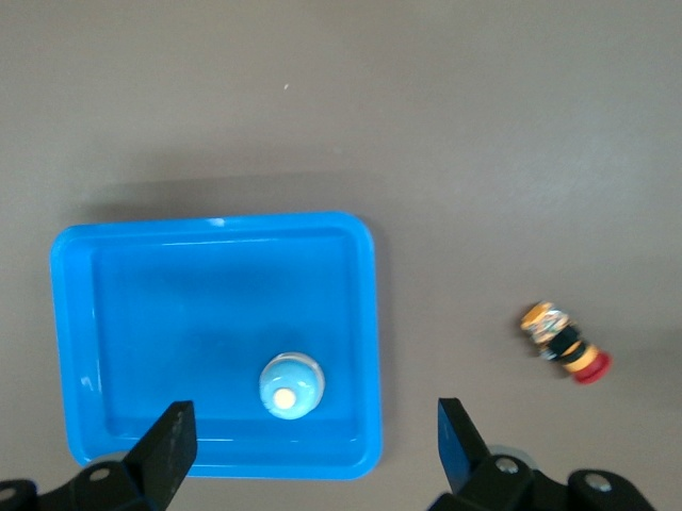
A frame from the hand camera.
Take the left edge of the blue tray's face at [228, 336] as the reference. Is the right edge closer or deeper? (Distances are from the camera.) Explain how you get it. Normal (right, down, forward): (-0.11, 0.08, -0.99)
Result: closer
